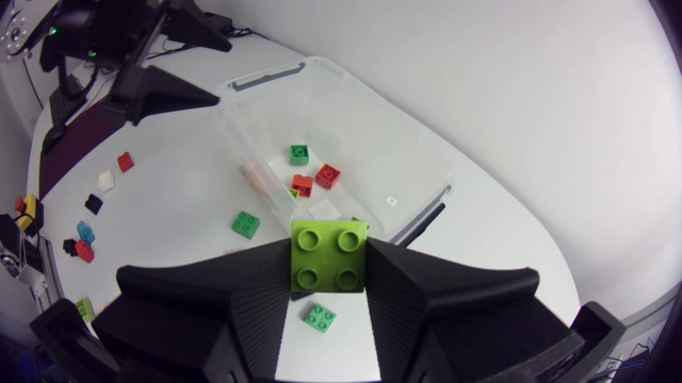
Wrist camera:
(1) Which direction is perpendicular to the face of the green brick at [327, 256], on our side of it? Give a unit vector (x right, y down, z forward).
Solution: x=0.05, y=-0.06, z=-1.00
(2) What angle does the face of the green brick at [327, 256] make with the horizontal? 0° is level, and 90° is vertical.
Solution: 31 deg
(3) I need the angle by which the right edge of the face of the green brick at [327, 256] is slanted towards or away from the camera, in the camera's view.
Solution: 0 deg
